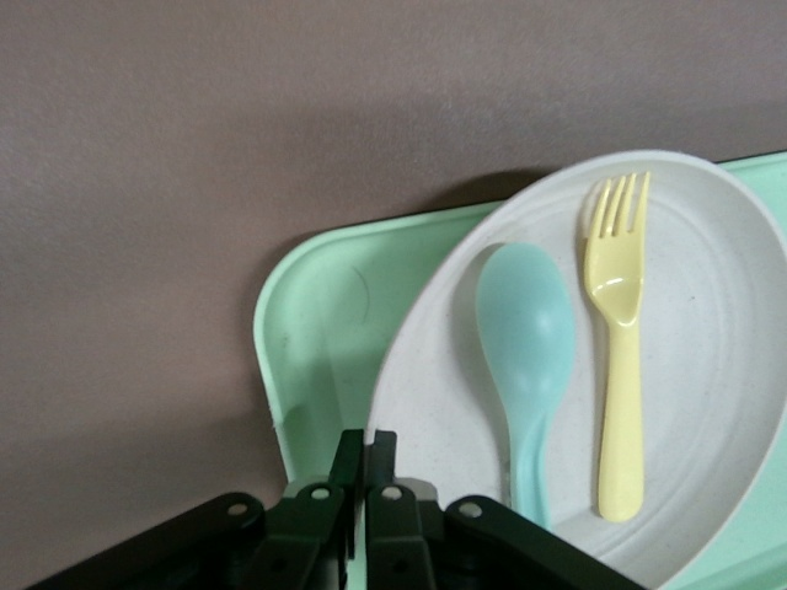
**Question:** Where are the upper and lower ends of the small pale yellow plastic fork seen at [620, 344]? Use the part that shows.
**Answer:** [614, 175] and [626, 523]

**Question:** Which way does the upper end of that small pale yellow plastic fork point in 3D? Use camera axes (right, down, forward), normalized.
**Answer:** x=-0.17, y=-0.95, z=-0.28

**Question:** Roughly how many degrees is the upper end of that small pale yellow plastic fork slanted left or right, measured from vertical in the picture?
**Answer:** Left by 2°.

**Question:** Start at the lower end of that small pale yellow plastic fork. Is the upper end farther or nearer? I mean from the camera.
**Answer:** Nearer.

